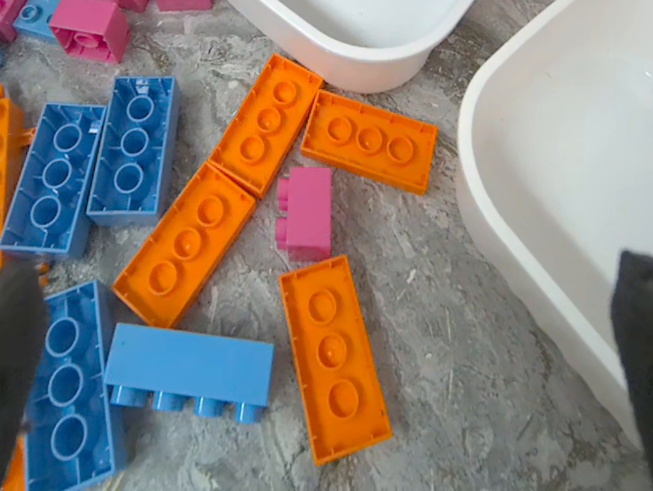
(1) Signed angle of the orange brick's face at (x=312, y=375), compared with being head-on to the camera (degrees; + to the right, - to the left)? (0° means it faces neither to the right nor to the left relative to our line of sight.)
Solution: 1
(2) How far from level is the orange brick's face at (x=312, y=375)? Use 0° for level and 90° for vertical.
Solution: 2 degrees
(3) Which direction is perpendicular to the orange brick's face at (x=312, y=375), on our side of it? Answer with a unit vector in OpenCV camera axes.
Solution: x=0.04, y=-0.24, z=-0.97
